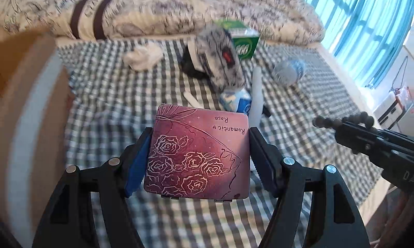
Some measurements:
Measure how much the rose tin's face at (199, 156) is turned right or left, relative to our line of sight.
2 degrees right

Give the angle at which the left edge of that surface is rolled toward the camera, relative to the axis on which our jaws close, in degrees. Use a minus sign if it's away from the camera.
2

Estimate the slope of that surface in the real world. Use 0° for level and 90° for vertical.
10 degrees

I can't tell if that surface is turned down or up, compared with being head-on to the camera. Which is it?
up

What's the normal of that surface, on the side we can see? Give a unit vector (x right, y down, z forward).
(0.08, -0.38, -0.92)

